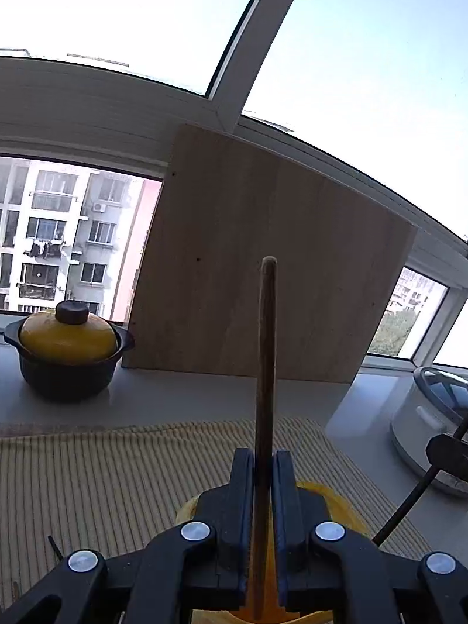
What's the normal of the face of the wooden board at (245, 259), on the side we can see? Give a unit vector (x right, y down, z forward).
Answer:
[0.37, 0.37, -0.85]
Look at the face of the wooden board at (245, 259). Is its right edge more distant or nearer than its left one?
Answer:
More distant
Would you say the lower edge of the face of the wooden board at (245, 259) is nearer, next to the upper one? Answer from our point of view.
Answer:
Nope
